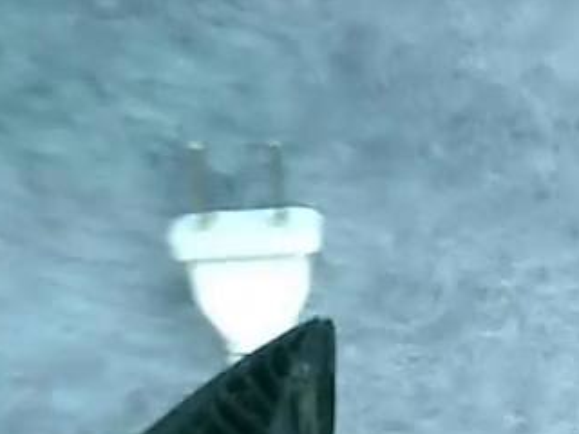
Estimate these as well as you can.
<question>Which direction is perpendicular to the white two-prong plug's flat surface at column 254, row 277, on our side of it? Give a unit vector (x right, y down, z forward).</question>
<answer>x=0.00, y=0.25, z=-0.97</answer>
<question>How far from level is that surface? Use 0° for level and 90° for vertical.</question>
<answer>3°</answer>
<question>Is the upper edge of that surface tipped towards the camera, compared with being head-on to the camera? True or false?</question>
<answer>true</answer>
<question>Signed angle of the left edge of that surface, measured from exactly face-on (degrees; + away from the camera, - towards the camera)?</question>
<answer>2</answer>
